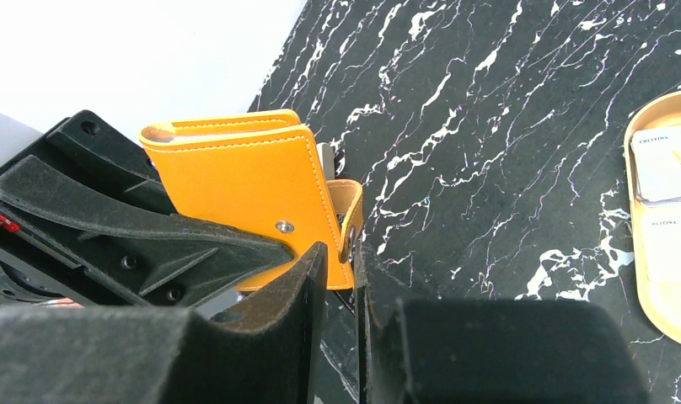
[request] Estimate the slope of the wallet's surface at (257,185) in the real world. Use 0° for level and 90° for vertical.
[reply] 59°.
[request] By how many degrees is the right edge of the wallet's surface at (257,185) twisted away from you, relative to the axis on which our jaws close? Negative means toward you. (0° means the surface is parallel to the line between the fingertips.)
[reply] -6
